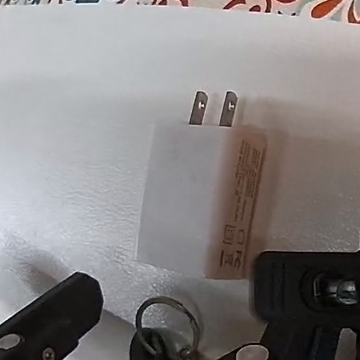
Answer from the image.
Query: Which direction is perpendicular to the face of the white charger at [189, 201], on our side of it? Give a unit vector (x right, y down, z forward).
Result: (-0.57, -0.19, -0.80)
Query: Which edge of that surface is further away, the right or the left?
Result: the left edge
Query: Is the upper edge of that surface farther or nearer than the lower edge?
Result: farther
